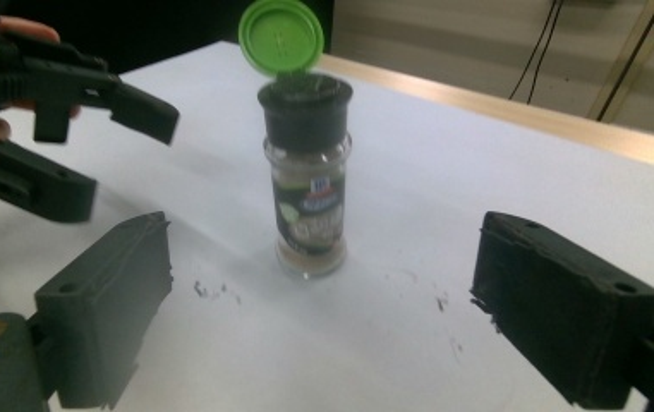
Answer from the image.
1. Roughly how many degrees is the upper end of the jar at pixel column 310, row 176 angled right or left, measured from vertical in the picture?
2° left.
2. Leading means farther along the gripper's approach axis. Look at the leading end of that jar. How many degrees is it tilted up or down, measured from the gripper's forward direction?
71° down.
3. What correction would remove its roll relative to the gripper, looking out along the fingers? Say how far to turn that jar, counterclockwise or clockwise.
Turn it 4° clockwise.
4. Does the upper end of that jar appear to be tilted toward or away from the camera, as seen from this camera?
Toward.
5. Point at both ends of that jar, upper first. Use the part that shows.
column 306, row 72 and column 314, row 277
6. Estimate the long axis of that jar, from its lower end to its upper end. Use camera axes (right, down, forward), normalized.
(-0.01, -0.80, -0.60)
